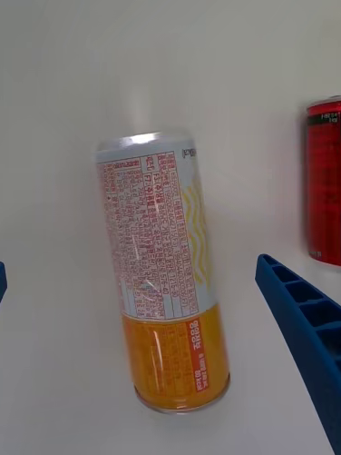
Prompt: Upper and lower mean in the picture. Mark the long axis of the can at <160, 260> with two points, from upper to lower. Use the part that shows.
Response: <138, 134> and <185, 411>

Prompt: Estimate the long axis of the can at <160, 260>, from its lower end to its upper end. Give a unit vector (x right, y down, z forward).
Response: x=-0.15, y=-0.97, z=-0.21

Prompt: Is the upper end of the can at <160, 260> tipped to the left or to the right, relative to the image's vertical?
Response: To the left

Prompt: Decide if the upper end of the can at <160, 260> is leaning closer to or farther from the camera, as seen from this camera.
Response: Closer to the camera

